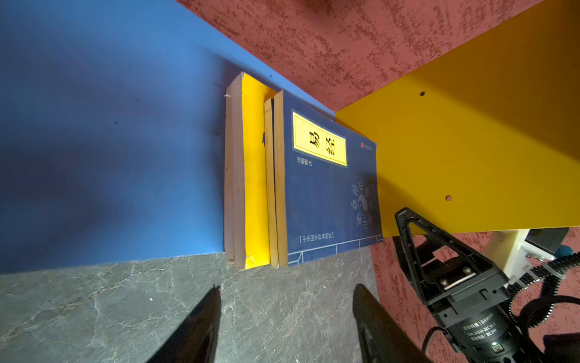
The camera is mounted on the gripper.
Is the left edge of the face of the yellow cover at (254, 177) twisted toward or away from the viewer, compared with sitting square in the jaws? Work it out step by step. Normal (right, down, forward): x=0.79, y=-0.17, z=-0.58
Line between the fingertips: x=1.00, y=0.00, z=0.02
Result: toward
